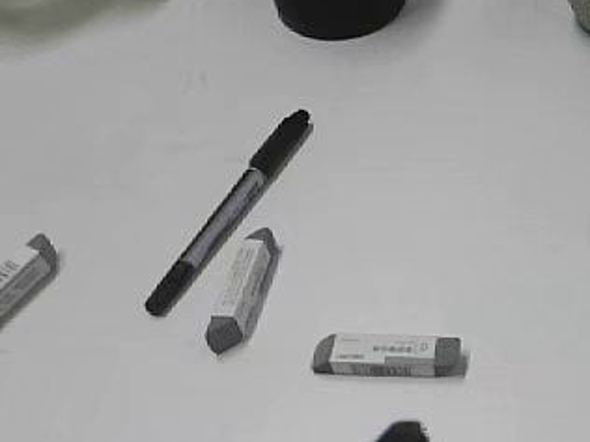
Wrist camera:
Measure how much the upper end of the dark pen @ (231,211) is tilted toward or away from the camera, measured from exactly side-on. 30° away
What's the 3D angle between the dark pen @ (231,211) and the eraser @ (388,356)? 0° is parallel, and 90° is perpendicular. 77°
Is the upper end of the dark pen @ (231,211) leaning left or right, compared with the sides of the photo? right
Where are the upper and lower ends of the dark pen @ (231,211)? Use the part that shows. (306,112) and (151,314)
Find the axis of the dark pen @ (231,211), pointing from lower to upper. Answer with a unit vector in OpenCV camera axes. (0.48, -0.71, 0.51)
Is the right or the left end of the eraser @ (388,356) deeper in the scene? left
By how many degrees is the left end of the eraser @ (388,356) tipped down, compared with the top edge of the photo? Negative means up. -1
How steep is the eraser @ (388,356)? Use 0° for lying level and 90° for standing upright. 4°
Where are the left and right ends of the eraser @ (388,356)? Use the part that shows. (312,354) and (460,357)
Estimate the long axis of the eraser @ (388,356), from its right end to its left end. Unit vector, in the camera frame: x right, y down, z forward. (-0.91, 0.00, 0.41)
